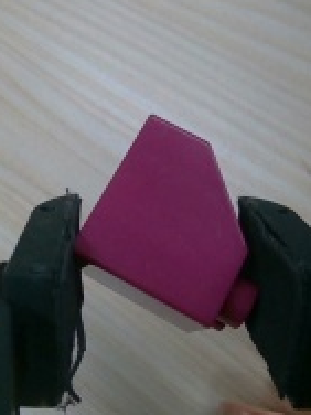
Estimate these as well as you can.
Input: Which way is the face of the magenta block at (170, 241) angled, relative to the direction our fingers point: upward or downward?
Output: up
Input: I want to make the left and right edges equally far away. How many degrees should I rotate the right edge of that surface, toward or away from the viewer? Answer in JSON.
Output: {"turn": "toward", "degrees": 8}
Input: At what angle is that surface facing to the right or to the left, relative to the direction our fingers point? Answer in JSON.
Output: {"direction": "right", "degrees": 2}
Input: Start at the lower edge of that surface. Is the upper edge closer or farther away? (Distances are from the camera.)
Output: farther away
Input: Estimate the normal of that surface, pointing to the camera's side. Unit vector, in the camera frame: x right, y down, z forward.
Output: (0.10, -0.28, -0.95)
